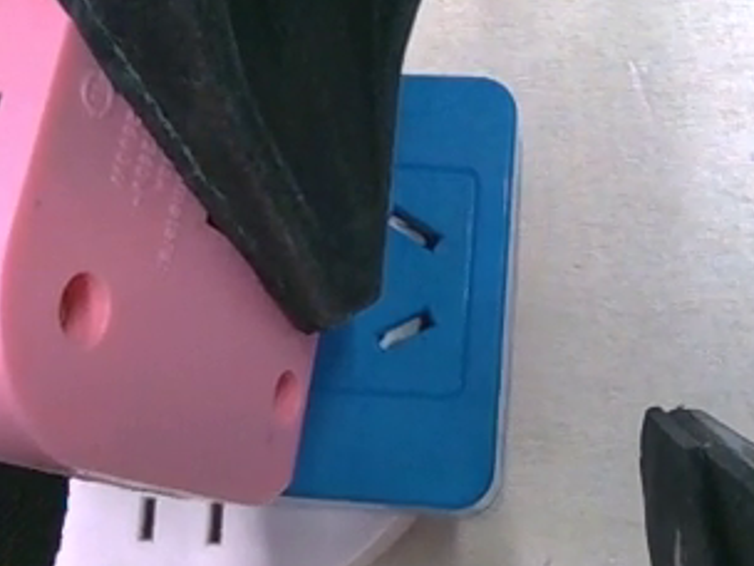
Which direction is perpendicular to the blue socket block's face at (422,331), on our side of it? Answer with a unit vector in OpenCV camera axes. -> x=-0.15, y=-0.23, z=-0.96
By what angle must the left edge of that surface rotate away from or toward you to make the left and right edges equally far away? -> Turn it 7° toward me.
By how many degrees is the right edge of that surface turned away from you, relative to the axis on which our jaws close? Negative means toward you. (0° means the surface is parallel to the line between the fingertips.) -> -7
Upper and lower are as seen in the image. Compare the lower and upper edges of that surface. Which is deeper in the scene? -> The upper edge.
